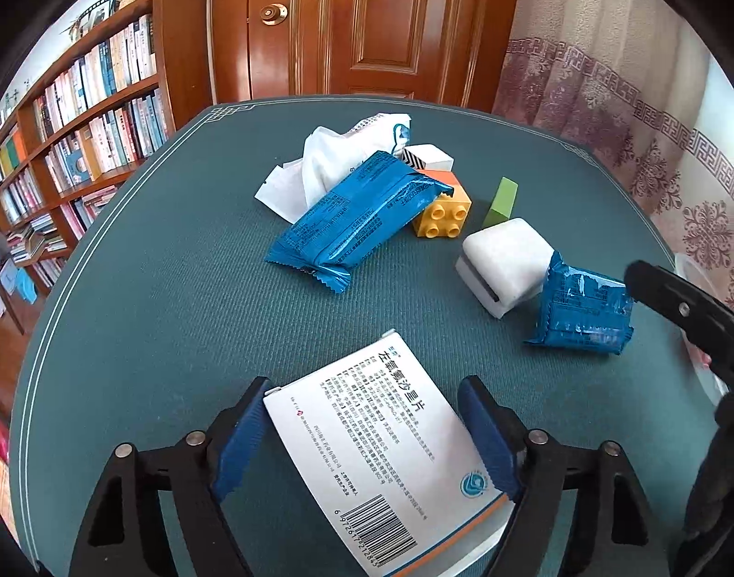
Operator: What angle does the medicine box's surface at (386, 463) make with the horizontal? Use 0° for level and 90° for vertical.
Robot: 2°
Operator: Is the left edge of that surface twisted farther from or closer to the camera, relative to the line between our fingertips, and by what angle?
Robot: closer to the camera by 1°
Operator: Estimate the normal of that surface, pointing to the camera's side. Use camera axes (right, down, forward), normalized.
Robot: x=0.03, y=-0.62, z=-0.78
